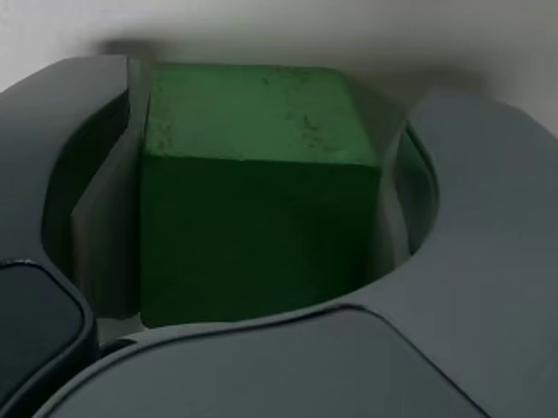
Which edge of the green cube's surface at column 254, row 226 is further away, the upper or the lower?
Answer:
lower
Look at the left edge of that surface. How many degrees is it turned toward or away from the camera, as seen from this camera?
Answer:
toward by 5 degrees
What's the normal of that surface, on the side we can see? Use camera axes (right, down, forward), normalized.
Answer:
x=0.11, y=0.50, z=-0.86
